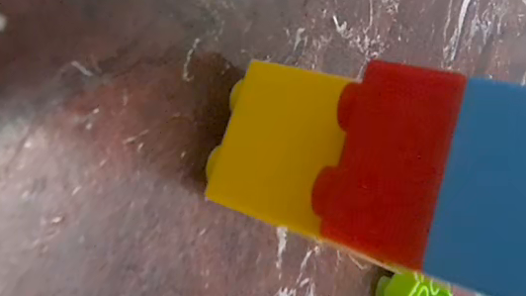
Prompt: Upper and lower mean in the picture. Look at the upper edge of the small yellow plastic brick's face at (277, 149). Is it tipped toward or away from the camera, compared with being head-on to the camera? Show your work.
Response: Normal (right, down, forward): (-0.68, -0.22, -0.70)
Result: Away

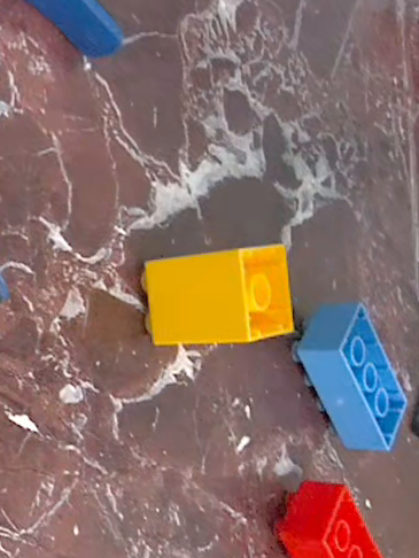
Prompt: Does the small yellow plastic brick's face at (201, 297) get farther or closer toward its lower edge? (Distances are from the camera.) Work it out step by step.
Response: Normal (right, down, forward): (-0.41, 0.16, -0.90)
Result: Farther

